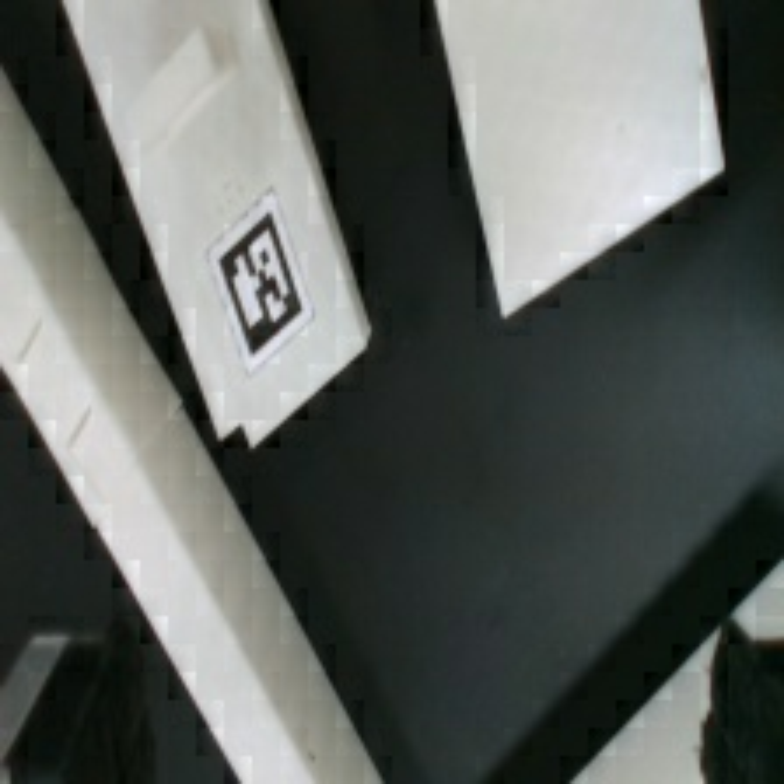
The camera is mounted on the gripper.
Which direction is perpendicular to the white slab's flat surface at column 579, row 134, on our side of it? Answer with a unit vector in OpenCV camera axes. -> [-0.11, 0.30, -0.95]
